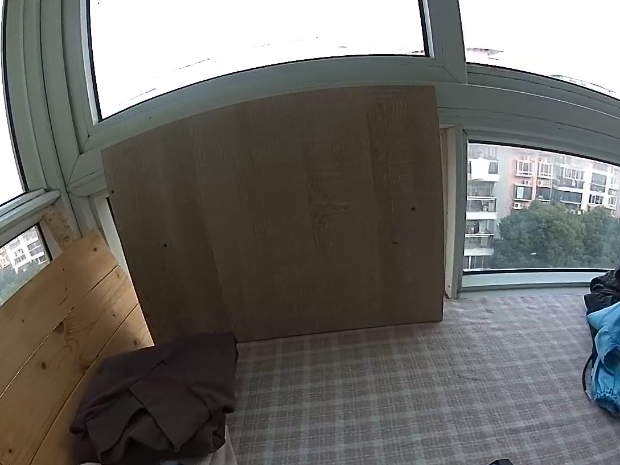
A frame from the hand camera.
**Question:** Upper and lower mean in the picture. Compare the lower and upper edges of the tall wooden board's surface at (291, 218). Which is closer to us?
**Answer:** the upper edge

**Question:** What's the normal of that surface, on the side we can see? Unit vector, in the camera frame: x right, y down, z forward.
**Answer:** [-0.06, 0.20, -0.98]

